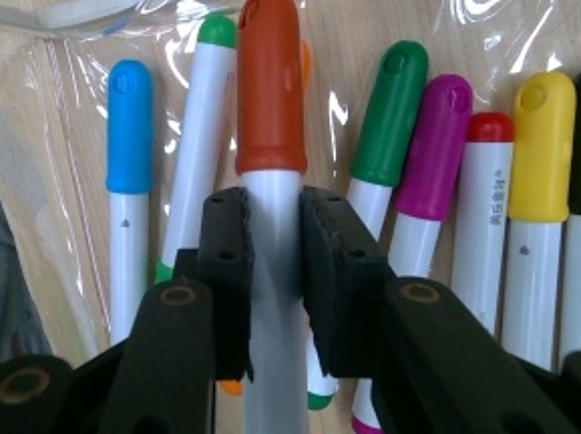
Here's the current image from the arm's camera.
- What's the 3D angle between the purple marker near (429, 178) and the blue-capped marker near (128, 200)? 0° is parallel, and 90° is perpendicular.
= 7 deg
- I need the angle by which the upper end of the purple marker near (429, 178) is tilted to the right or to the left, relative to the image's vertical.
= right by 14 deg
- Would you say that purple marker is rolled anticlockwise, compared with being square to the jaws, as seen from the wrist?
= no
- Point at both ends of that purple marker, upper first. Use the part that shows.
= (454, 75) and (404, 276)
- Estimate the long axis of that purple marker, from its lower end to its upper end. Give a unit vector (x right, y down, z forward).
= x=0.19, y=-0.96, z=-0.19
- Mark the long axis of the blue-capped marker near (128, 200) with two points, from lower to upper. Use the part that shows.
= (128, 341) and (129, 60)
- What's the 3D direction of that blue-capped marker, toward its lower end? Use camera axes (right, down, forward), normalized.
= x=-0.08, y=0.97, z=0.25
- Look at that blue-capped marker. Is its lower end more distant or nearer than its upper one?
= more distant
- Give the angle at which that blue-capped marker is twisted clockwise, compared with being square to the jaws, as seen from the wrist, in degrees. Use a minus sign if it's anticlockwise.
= 3
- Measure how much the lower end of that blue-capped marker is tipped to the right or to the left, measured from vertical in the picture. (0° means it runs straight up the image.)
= 0 deg
